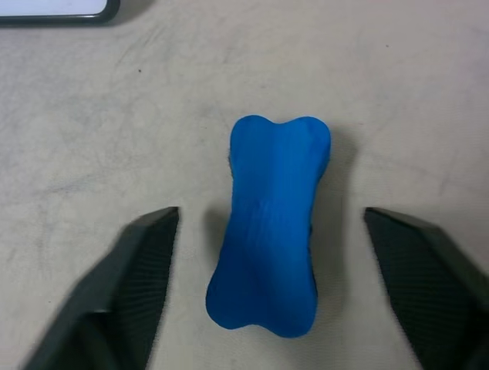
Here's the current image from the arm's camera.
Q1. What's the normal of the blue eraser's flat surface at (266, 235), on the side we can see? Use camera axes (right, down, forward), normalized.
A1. [-0.13, -0.27, -0.95]

